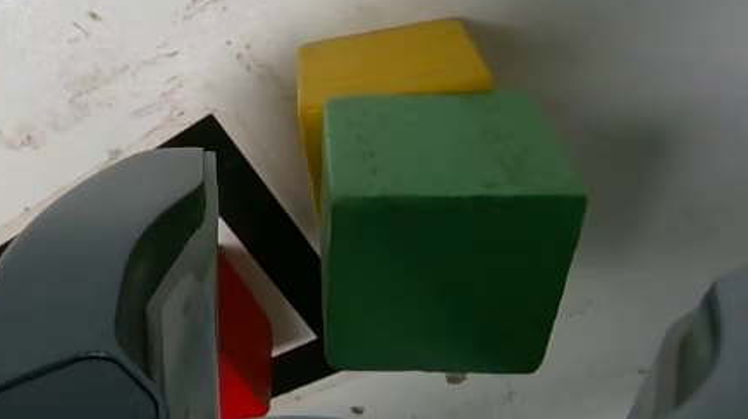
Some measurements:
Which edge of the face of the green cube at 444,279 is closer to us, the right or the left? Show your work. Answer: Normal (right, down, forward): (0.09, 0.51, -0.85)
Result: left
